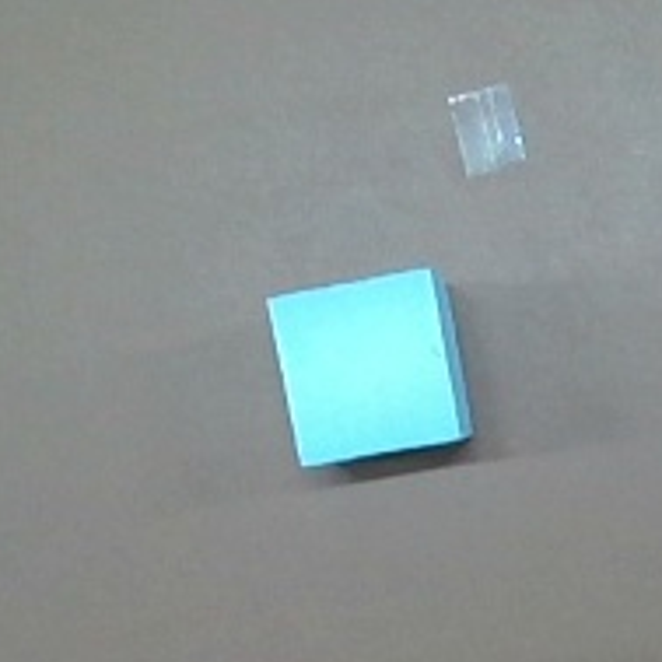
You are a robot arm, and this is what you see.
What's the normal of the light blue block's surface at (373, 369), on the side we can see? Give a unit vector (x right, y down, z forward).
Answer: [-0.20, 0.01, -0.98]
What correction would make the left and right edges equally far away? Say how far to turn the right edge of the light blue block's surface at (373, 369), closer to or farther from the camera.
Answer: turn it 10° farther from the camera
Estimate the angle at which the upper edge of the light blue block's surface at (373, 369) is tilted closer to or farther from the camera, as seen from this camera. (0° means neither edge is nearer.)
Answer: 2° closer
